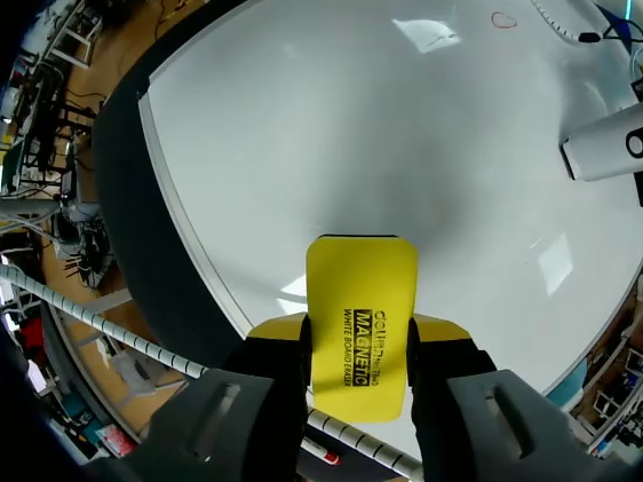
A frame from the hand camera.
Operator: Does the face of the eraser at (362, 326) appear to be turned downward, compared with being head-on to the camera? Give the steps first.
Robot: Normal (right, down, forward): [-0.16, 0.07, -0.98]
Result: Yep
